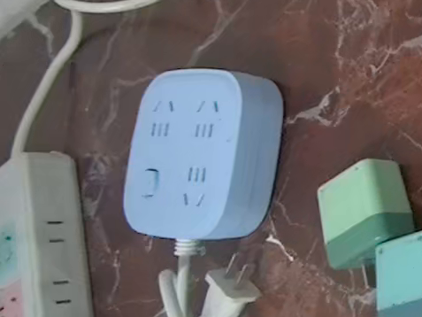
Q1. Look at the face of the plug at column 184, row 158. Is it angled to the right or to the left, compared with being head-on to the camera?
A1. To the left

